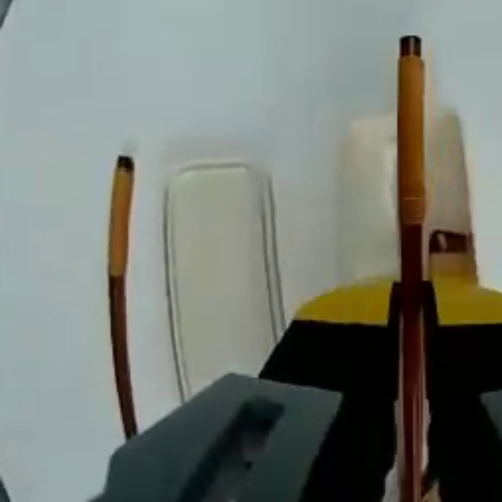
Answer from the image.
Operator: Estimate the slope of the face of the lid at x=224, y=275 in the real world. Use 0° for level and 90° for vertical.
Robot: 0 degrees
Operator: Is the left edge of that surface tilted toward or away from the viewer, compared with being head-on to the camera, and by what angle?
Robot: away from the viewer by 21 degrees
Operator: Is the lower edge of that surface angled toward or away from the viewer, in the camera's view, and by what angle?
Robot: toward the viewer by 2 degrees
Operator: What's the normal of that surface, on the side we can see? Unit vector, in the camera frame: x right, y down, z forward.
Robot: [-0.31, -0.09, -0.95]
